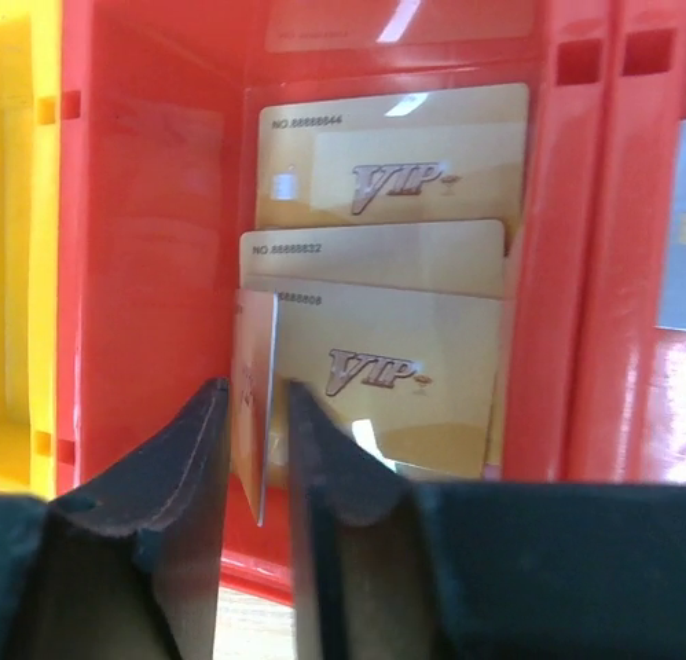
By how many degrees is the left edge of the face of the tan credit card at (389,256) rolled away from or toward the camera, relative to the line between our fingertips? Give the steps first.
Normal (right, down, forward): x=-0.29, y=0.03, z=-0.96
Line between the fingertips: x=0.99, y=-0.01, z=0.13
Result: away by 24°

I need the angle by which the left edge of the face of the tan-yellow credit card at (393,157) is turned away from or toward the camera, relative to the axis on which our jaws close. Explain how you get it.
Normal (right, down, forward): x=-0.31, y=0.07, z=-0.95
Line between the fingertips: x=0.99, y=-0.01, z=0.13
Result: away by 25°

